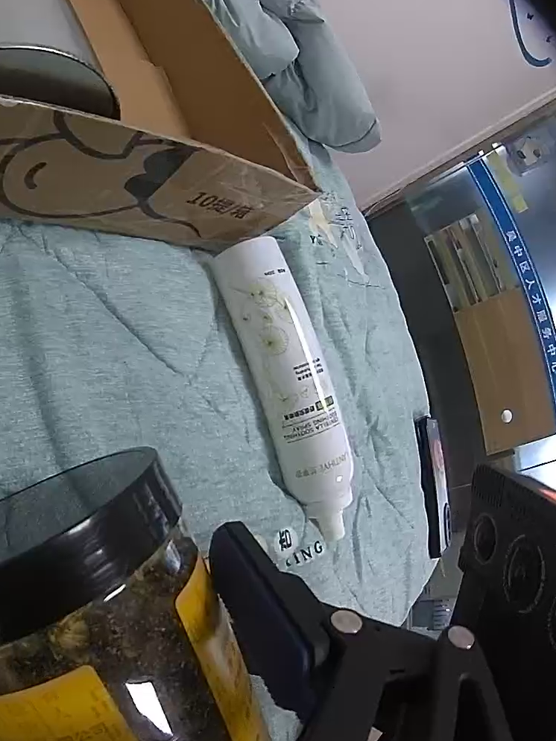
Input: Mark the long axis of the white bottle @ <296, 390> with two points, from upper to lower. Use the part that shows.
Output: <237, 244> and <336, 541>
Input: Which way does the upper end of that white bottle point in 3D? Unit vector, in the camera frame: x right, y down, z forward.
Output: (-0.35, -0.94, 0.00)
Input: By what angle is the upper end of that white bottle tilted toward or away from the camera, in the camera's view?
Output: Toward by 3°.
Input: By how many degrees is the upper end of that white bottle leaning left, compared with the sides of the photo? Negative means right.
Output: 18
